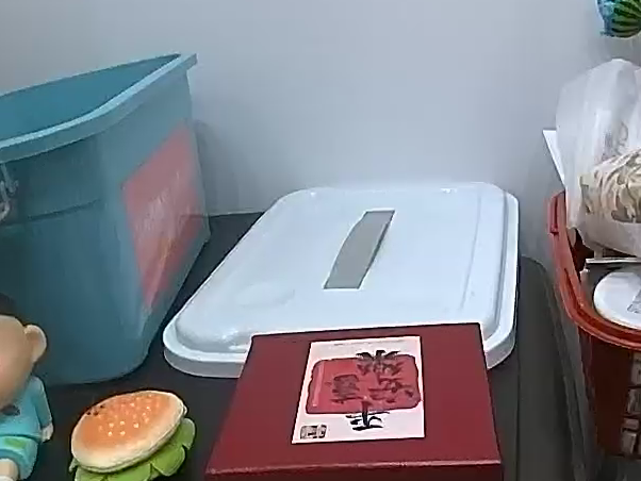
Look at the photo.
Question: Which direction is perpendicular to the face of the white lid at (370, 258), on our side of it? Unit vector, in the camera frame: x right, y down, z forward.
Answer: x=-0.14, y=-0.93, z=-0.35

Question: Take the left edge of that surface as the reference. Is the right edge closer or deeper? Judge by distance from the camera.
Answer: closer

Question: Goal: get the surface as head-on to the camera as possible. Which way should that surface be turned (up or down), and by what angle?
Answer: turn it 68 deg down

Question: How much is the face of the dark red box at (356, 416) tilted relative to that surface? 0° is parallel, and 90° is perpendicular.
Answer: 1 deg

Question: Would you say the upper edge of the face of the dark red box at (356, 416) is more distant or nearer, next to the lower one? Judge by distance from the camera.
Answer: more distant

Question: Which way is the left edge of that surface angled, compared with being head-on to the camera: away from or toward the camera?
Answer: away

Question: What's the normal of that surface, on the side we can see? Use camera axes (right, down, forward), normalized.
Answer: x=-0.13, y=-0.92, z=-0.36

